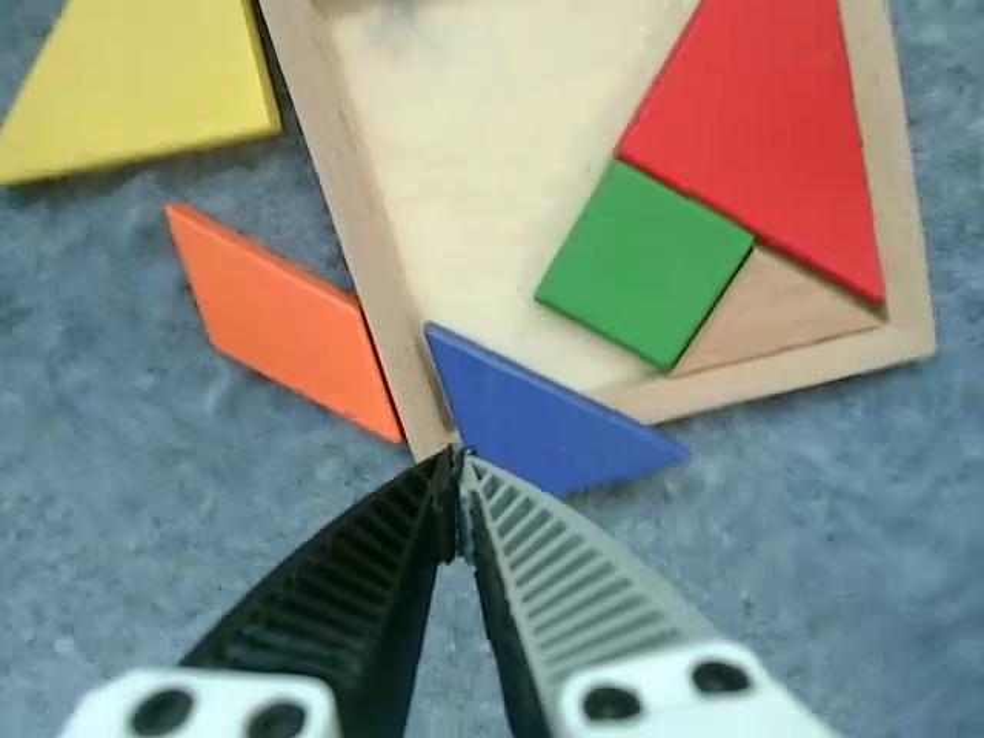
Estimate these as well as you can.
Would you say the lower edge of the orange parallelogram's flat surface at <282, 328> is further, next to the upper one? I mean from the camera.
yep
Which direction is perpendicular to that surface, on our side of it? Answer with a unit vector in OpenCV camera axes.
x=-0.03, y=0.25, z=-0.97
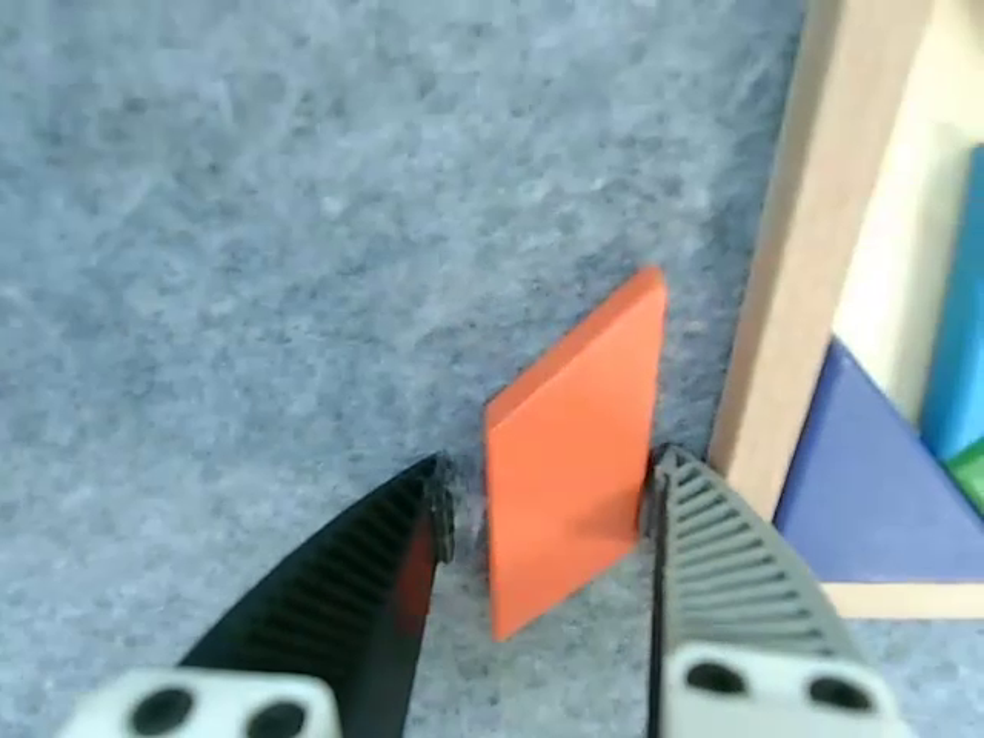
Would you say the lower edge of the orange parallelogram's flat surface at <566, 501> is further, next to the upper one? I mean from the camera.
yep
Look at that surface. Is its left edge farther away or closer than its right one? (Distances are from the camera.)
closer
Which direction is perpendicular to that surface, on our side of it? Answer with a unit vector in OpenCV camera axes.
x=0.10, y=0.53, z=-0.84
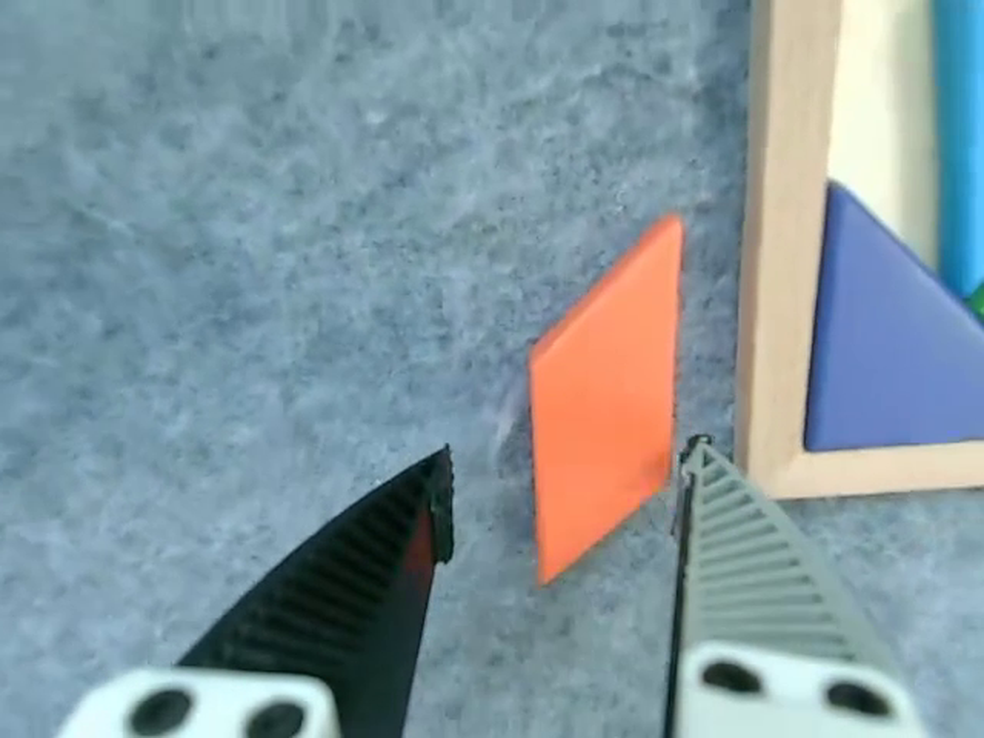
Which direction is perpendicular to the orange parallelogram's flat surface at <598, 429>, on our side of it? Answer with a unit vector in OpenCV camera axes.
x=0.01, y=0.41, z=-0.91
